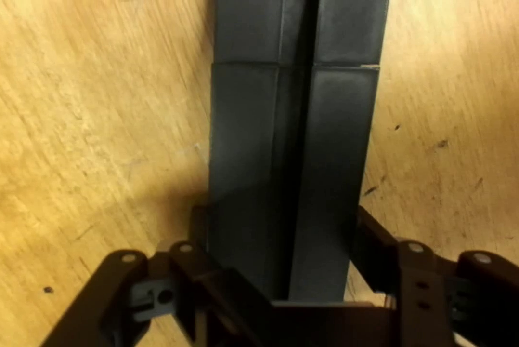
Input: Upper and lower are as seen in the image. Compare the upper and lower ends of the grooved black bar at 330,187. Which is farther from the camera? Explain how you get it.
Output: Ends: lower 315,306; upper 346,67
Axis, upper to lower (right, down, forward): [-0.06, 0.96, 0.28]
Result: Lower
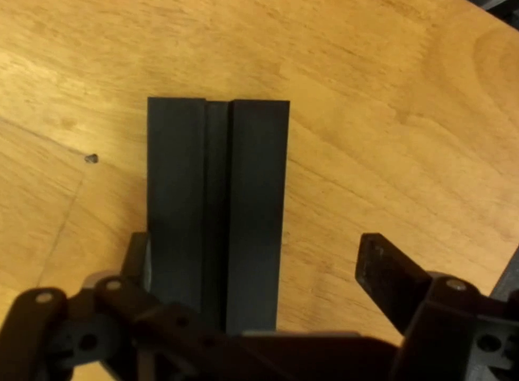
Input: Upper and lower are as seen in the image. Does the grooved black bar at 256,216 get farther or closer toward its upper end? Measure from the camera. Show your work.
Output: Ends: upper 262,100; lower 249,336
Axis, lower to upper (right, down, forward): [0.06, -0.99, -0.16]
Result: Closer
